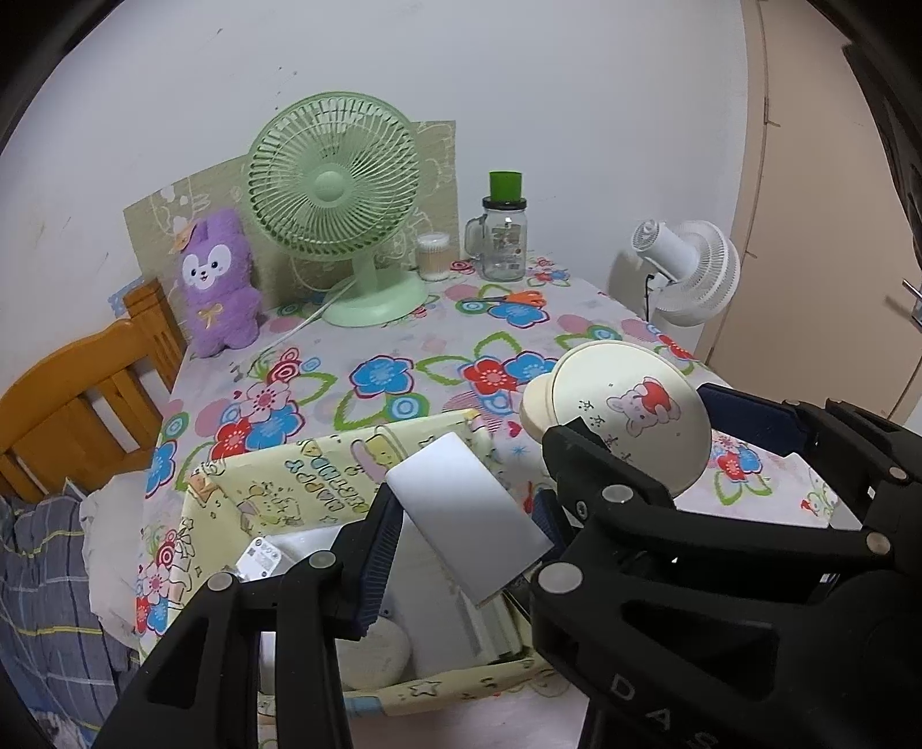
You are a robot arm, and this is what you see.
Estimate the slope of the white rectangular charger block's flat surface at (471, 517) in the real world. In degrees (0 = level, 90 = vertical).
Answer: 12°.
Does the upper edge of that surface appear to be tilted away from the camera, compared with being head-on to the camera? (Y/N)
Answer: Y
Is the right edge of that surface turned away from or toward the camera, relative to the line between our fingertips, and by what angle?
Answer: Toward by 4°.
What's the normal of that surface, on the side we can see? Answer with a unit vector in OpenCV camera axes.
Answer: [-0.07, -0.63, -0.78]
